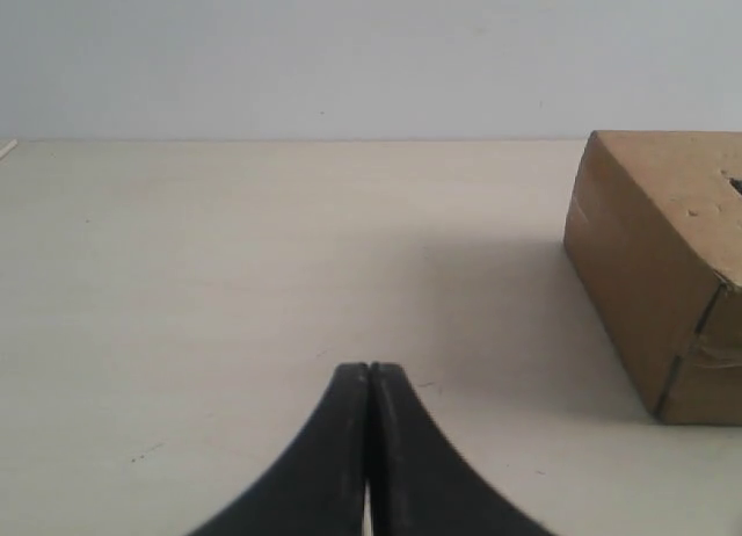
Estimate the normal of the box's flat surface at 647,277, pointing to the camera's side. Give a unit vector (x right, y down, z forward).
[-1.00, -0.03, -0.03]
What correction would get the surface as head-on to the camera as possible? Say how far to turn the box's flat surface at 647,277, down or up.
turn it down by 2 degrees
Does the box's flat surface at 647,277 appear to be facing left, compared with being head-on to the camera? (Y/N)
Y
